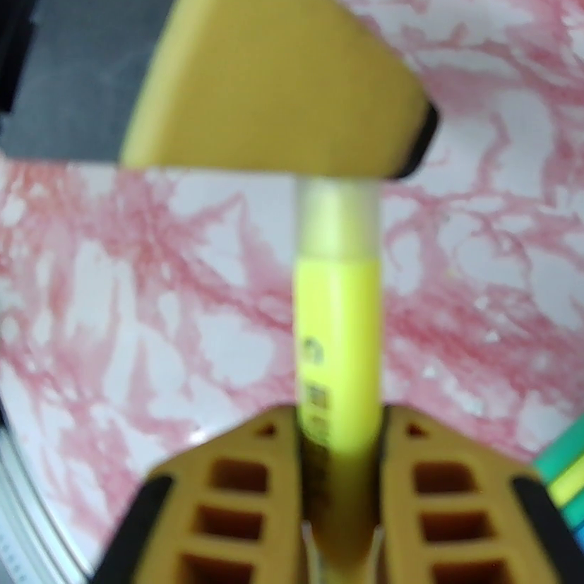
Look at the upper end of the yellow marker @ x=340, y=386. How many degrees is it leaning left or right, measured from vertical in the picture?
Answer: 1° left
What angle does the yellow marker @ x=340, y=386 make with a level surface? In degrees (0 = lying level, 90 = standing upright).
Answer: 27°
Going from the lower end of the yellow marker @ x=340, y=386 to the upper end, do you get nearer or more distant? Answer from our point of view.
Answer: nearer
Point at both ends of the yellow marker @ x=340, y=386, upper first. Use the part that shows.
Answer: x=336, y=177 and x=345, y=583
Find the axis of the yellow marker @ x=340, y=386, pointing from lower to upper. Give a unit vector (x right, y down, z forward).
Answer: (-0.03, -0.98, -0.17)
